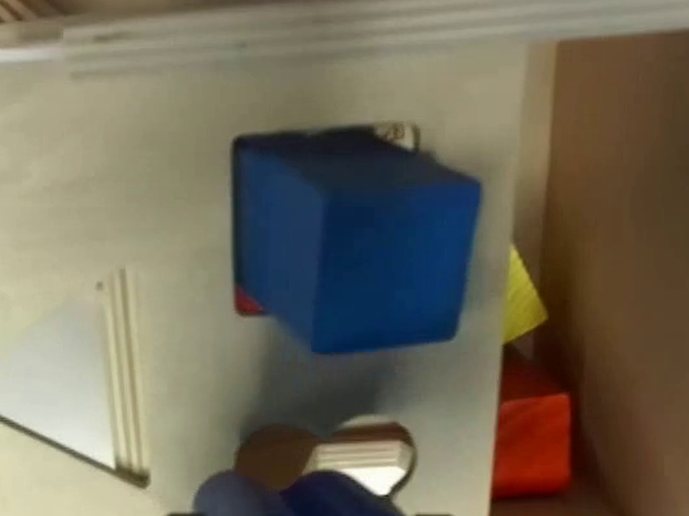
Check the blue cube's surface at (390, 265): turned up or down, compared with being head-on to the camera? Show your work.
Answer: Normal (right, down, forward): x=0.31, y=0.30, z=-0.91
Result: down
